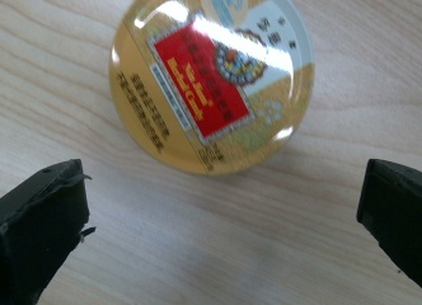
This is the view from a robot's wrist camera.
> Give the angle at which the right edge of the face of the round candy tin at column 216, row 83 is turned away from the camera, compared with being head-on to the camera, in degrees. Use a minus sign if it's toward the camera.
3
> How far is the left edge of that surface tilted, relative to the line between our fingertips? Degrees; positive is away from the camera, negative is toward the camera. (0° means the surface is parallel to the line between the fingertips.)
1
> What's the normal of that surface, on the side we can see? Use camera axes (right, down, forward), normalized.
(0.03, 0.19, -0.98)
